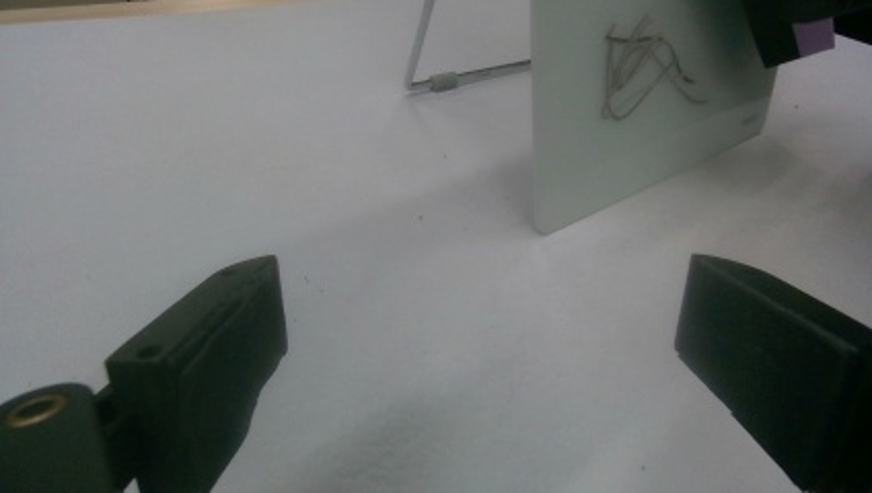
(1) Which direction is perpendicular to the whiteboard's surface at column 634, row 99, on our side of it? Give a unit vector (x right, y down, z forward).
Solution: (0.55, 0.34, -0.76)
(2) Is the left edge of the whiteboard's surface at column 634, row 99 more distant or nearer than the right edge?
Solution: Nearer
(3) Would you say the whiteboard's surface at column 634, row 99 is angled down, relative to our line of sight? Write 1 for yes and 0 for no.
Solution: 1
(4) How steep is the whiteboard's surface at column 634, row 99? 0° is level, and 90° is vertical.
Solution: 70 degrees
